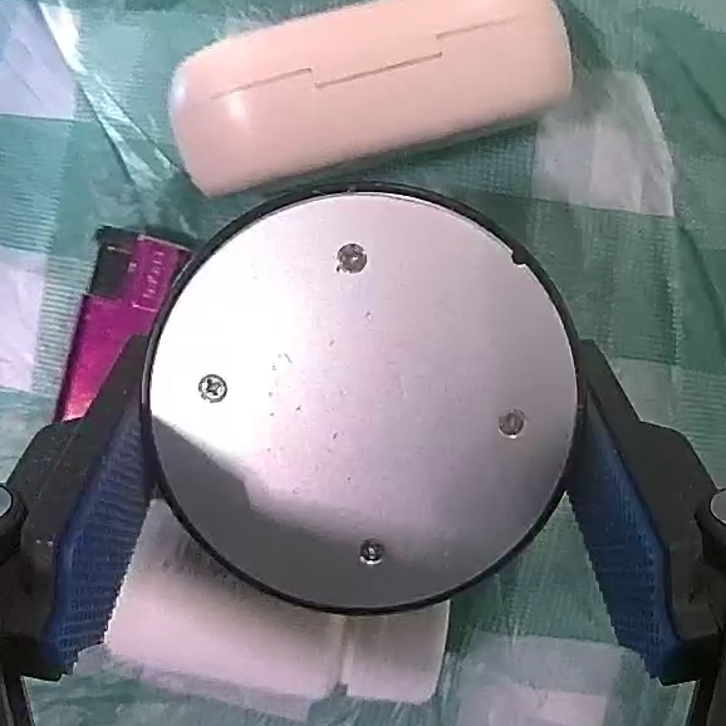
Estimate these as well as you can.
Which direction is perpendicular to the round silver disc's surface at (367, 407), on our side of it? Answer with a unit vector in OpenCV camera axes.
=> (-0.01, 0.04, -1.00)
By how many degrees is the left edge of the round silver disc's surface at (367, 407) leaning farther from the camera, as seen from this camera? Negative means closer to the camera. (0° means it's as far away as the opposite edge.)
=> 0
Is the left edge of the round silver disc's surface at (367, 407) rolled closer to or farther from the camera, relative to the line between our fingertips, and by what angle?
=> 1° farther.
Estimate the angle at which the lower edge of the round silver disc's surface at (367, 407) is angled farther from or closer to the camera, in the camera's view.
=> 6° farther.
